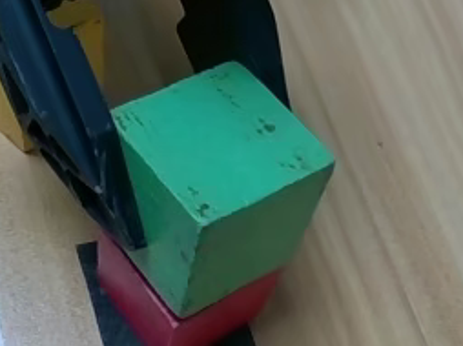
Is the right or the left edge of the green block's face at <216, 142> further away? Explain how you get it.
Normal (right, down, forward): x=0.18, y=-0.70, z=-0.69
Result: right
